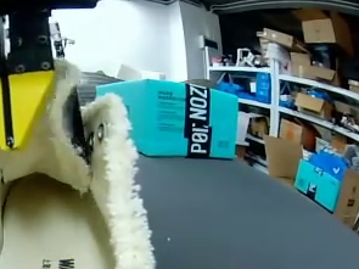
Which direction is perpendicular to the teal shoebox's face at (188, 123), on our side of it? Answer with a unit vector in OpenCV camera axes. x=0.53, y=0.15, z=-0.84
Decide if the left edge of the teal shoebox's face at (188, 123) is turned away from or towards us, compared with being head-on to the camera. Towards
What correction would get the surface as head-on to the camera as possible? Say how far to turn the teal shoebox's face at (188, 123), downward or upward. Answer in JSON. {"turn": "up", "degrees": 8}
